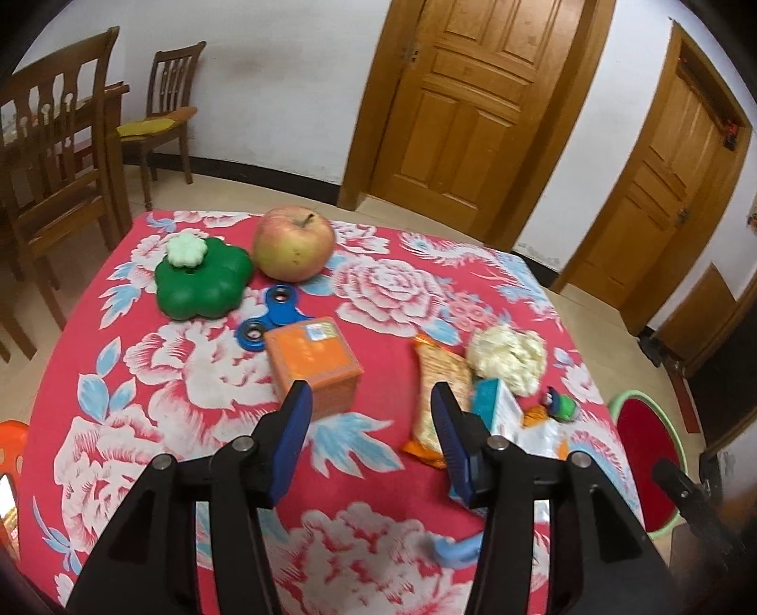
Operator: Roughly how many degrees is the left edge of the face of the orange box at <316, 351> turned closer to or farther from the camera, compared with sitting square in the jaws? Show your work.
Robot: Normal (right, down, forward): [0.22, -0.70, -0.68]
Line between the fingertips: [1.00, 0.01, 0.03]
Result: 12° closer to the camera
